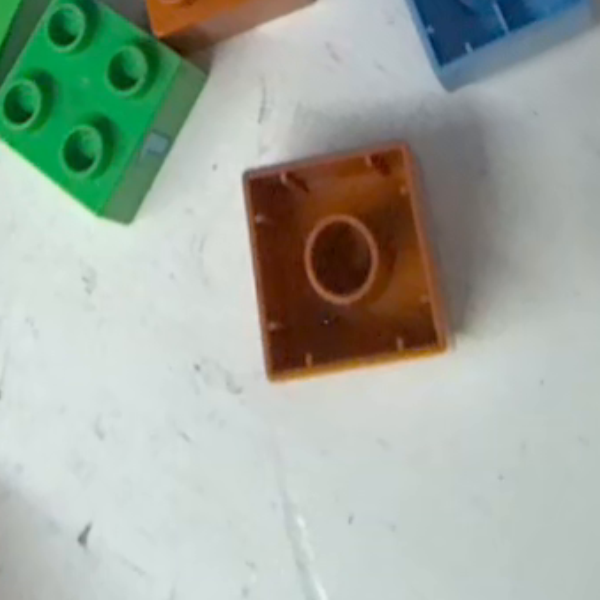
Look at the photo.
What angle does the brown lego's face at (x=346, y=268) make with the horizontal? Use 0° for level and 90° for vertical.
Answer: 7 deg
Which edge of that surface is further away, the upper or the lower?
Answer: upper
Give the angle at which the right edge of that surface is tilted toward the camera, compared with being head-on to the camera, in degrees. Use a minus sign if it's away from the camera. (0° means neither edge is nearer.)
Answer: 7
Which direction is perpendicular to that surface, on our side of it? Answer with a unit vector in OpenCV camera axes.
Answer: [-0.15, -0.13, -0.98]
